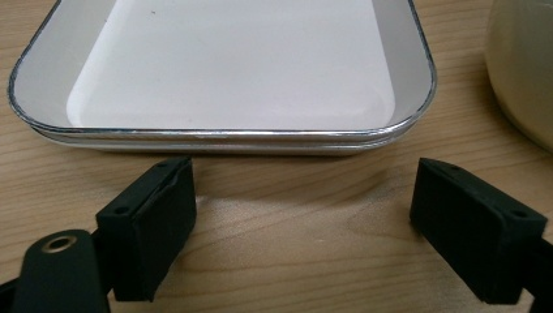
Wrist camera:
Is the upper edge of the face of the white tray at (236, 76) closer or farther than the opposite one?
Farther
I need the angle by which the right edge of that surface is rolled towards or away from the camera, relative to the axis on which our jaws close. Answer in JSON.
{"direction": "none", "degrees": 0}
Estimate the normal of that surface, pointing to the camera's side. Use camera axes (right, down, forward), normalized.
(-0.01, -0.46, -0.89)
